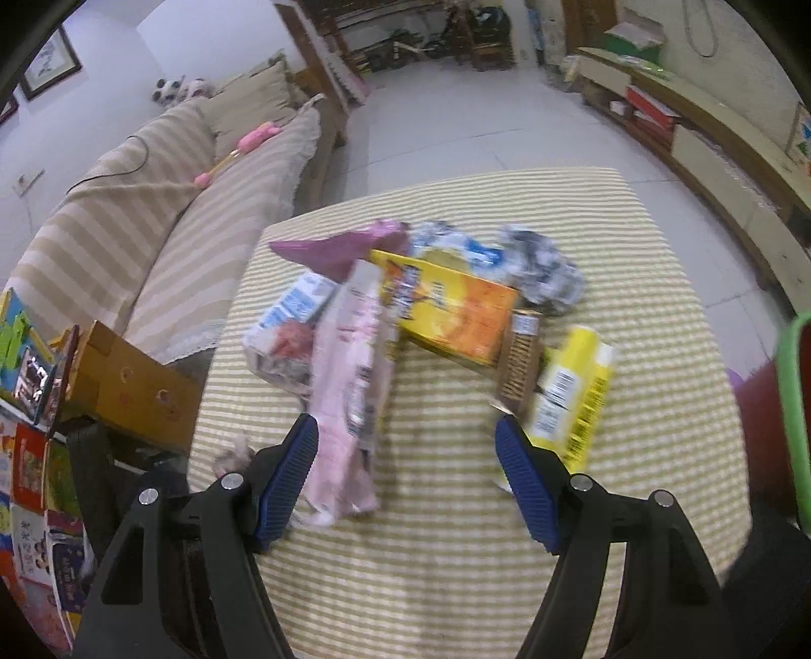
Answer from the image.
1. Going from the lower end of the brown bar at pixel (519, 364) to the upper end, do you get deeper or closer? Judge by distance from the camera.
Deeper
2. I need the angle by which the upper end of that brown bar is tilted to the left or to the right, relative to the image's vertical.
Right by 8°
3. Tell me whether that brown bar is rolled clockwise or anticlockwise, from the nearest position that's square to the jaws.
Clockwise
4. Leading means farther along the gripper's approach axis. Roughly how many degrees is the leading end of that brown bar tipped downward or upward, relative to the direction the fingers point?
Up by 56°
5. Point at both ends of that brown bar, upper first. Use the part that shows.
(525, 308) and (510, 420)
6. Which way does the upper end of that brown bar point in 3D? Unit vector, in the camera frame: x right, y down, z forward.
(0.24, -0.90, 0.36)
